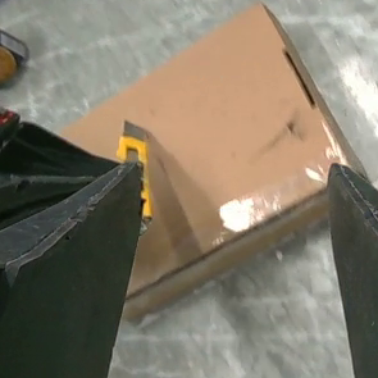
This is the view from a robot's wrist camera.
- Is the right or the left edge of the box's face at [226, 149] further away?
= Left.
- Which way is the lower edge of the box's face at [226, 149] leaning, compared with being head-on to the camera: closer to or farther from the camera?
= Closer.
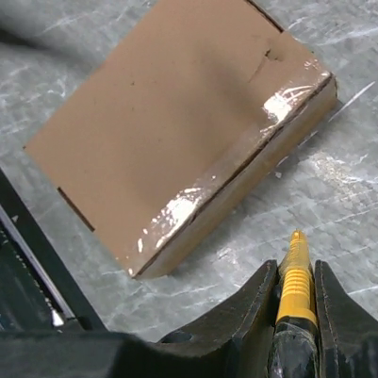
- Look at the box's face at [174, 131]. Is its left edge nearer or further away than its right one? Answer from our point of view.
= Further away.
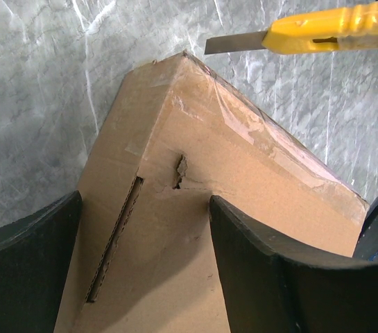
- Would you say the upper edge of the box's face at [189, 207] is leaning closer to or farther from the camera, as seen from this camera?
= Closer.
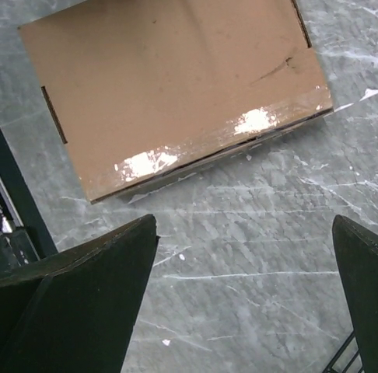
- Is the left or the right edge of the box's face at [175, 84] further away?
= Left.
